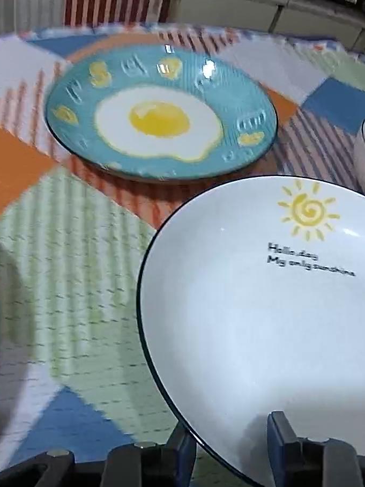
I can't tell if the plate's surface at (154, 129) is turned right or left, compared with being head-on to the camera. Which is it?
Right.

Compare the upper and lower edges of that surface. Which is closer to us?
Lower.

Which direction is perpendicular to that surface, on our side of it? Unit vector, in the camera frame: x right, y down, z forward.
[0.14, -0.56, -0.82]

